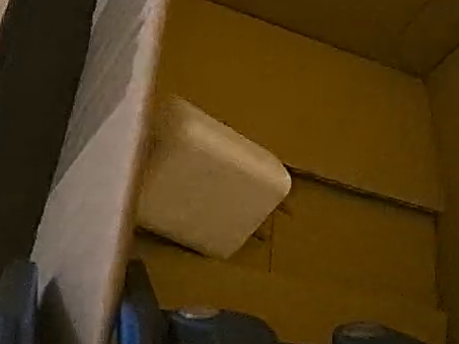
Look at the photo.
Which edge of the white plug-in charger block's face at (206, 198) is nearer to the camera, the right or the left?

left

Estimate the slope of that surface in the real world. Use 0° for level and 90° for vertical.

65°

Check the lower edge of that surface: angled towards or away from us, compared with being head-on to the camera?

away

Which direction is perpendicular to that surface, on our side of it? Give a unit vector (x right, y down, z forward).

(0.15, 0.56, -0.81)

